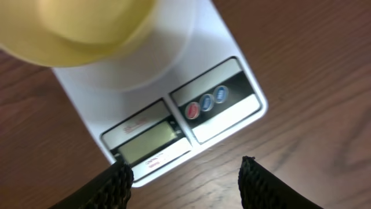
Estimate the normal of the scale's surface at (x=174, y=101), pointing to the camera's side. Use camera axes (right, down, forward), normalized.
[0.02, 0.11, -0.99]

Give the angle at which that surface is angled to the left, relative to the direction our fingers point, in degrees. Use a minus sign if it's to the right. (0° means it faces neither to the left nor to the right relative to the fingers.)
-2

